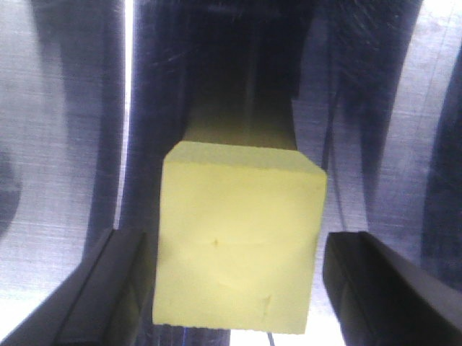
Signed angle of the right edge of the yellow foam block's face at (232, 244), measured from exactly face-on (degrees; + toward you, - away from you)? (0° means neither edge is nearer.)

-1

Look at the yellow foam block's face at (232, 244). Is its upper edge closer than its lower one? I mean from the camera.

Yes

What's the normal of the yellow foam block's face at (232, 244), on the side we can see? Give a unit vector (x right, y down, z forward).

x=0.01, y=0.17, z=-0.98

